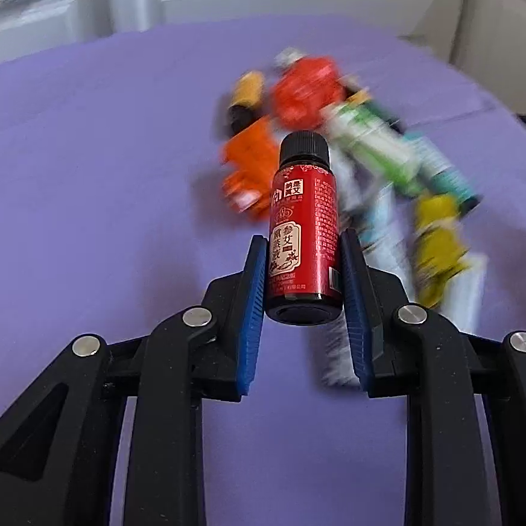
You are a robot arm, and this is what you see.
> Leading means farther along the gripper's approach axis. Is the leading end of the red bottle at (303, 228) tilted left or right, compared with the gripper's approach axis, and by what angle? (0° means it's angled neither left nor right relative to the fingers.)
0°
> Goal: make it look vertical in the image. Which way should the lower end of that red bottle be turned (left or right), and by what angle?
0°
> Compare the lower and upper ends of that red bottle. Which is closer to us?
the lower end
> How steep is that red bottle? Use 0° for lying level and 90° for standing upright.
7°
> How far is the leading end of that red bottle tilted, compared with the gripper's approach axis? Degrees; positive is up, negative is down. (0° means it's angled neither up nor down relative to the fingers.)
31
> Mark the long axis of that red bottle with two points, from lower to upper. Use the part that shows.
(303, 324) and (303, 131)
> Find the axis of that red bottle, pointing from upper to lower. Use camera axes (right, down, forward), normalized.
[-0.06, 0.89, -0.46]
